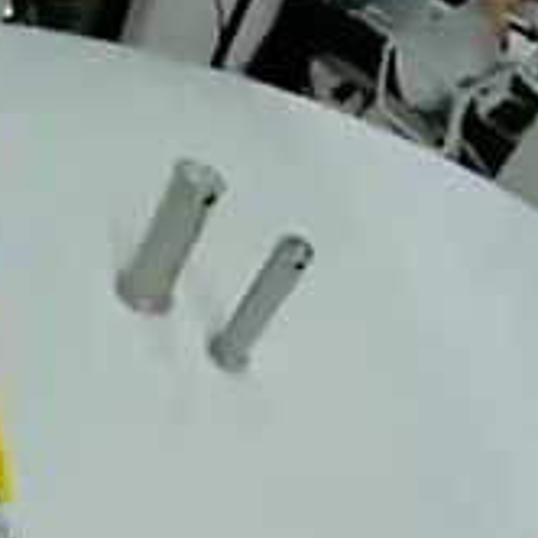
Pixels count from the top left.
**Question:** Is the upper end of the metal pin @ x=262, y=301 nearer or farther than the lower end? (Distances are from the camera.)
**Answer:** nearer

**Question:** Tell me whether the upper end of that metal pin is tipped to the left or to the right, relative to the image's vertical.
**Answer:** right

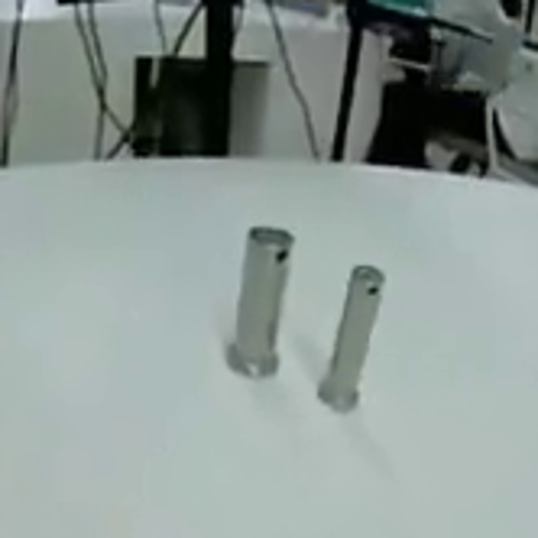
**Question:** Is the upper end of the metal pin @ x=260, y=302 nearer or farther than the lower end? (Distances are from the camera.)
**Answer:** nearer

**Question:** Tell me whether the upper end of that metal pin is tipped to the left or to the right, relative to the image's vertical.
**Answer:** right

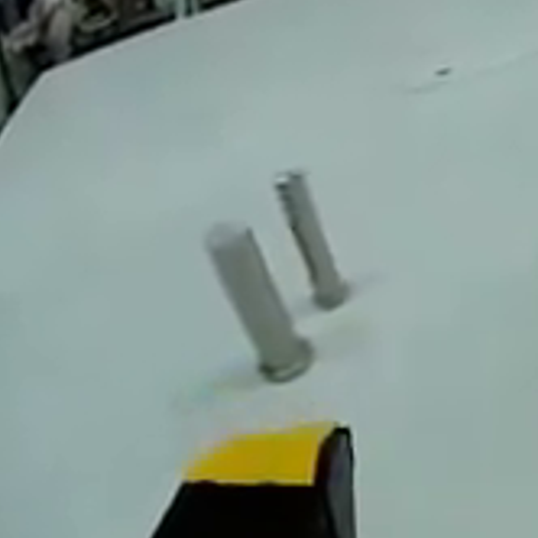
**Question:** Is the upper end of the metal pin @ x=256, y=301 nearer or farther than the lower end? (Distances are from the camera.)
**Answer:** nearer

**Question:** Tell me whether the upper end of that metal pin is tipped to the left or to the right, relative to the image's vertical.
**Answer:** left

